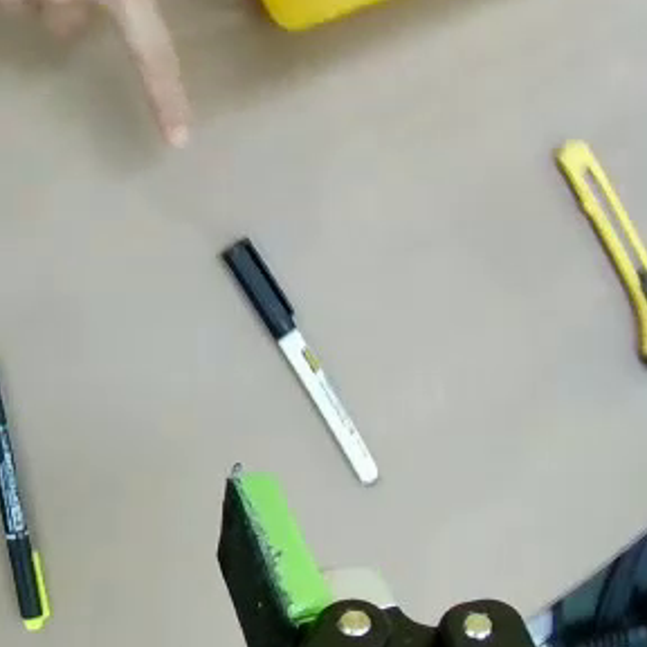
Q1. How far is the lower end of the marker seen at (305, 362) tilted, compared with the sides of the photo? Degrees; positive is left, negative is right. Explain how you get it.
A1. Ends: lower (372, 483); upper (233, 244)
Result: -30

